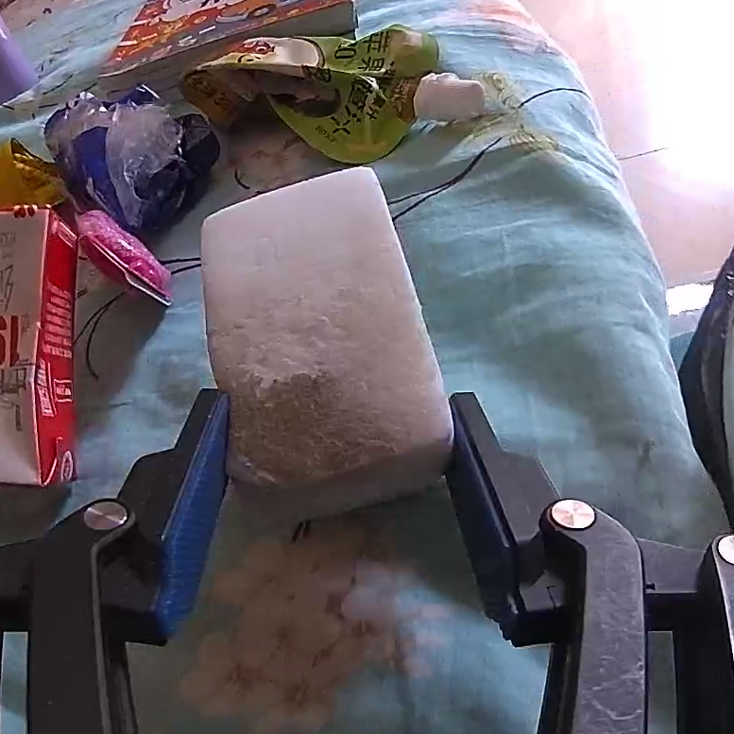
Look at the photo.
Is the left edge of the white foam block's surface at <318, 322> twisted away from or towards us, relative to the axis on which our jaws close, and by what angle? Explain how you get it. Normal (right, down, forward): x=-0.19, y=-0.45, z=-0.87
Line between the fingertips: x=1.00, y=0.00, z=0.06
Result: 14° away
